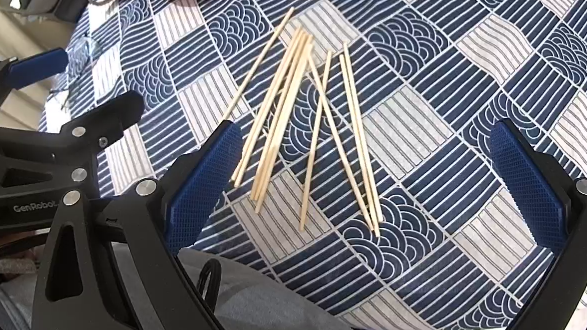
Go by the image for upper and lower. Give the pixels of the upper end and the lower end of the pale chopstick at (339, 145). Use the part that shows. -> (310, 58) and (371, 231)
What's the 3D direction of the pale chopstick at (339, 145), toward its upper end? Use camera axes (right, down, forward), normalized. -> x=-0.27, y=-0.95, z=0.18
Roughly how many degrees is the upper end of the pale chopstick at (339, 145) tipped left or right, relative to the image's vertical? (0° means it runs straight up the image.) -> left by 20 degrees
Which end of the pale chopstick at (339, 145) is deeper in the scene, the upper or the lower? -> upper
